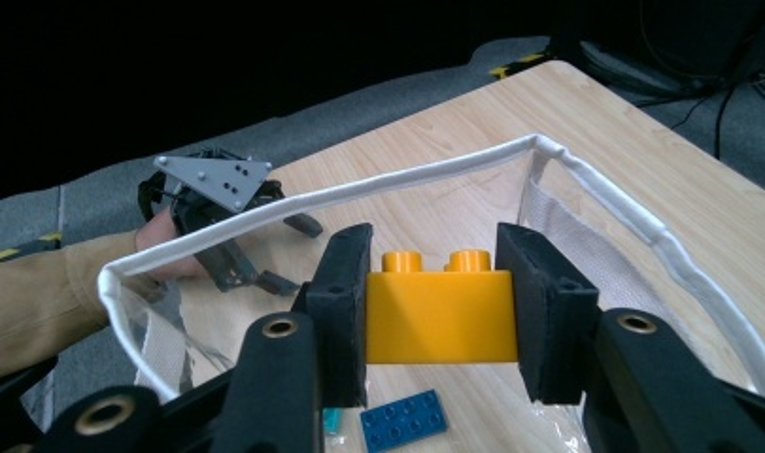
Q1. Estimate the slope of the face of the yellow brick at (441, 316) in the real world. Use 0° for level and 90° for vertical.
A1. 29°.

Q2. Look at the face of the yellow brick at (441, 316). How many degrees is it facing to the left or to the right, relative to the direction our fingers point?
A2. 0°.

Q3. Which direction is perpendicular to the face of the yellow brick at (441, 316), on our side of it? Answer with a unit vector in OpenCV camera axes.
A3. x=-0.04, y=-0.17, z=-0.98

